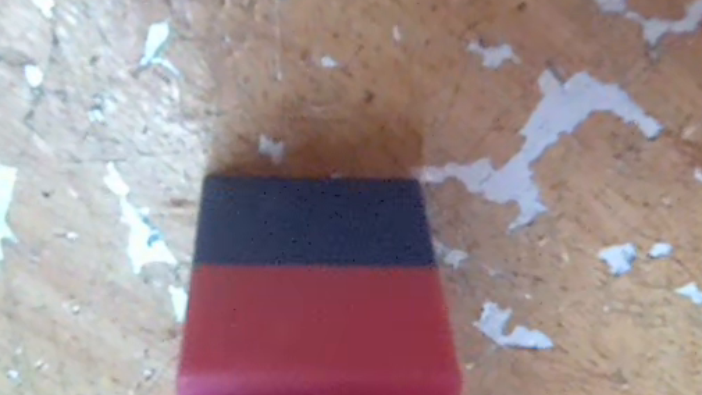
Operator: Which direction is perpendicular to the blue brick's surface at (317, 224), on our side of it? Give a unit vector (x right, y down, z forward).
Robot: (0.06, -0.86, -0.51)
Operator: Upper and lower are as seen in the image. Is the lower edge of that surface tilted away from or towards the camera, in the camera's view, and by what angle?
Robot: Towards the camera by 57°.
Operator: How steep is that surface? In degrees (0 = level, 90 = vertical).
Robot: 88°.
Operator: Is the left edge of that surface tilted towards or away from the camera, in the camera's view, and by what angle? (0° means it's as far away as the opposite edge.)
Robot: Towards the camera by 4°.
